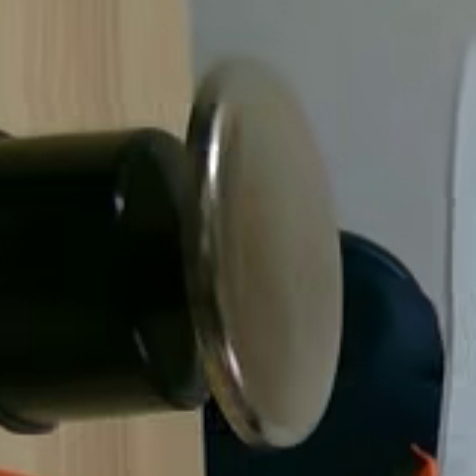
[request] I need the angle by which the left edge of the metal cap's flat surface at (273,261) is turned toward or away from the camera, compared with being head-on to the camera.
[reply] toward by 70 degrees
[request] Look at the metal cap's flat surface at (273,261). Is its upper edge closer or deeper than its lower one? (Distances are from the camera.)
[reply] deeper
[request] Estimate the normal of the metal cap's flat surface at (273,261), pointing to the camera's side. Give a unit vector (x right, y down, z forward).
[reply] x=0.93, y=-0.09, z=-0.36
